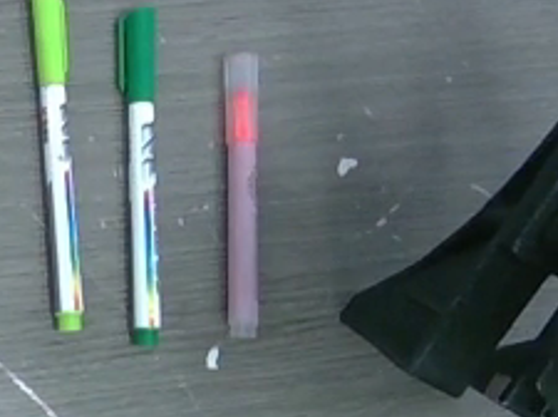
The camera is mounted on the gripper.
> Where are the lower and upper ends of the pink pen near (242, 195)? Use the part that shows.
(242, 336) and (242, 53)
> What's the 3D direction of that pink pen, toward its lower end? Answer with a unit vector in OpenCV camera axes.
x=0.00, y=0.99, z=-0.17
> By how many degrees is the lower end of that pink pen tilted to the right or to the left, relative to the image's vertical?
0 degrees
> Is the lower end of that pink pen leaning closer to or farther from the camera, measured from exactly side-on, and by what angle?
11 degrees closer to the camera
